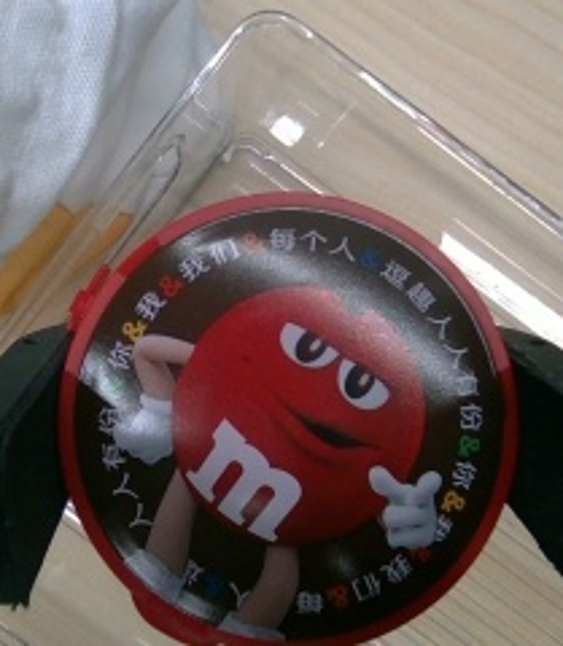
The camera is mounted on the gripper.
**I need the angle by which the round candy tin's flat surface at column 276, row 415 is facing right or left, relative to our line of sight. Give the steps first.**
Normal (right, down, forward): (0.04, -0.02, -1.00)
Result: 2° right.

